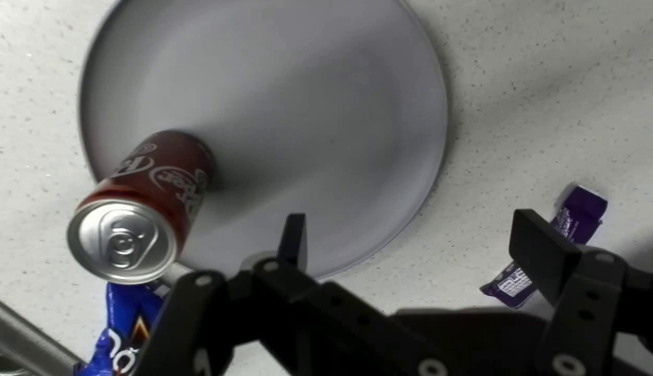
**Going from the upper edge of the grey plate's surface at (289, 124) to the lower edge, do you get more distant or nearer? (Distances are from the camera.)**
More distant

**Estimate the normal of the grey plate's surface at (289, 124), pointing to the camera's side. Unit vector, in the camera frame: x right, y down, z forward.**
[0.13, 0.44, -0.89]

